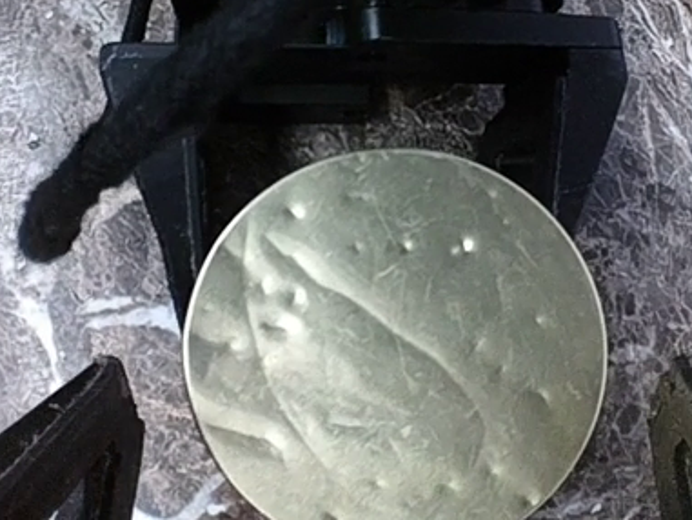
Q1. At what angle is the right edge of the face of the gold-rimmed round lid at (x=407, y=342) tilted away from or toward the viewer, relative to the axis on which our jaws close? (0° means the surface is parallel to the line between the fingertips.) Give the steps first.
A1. Normal (right, down, forward): x=0.04, y=-0.24, z=-0.97
Line between the fingertips: x=1.00, y=0.01, z=-0.08
Result: Away by 7°.

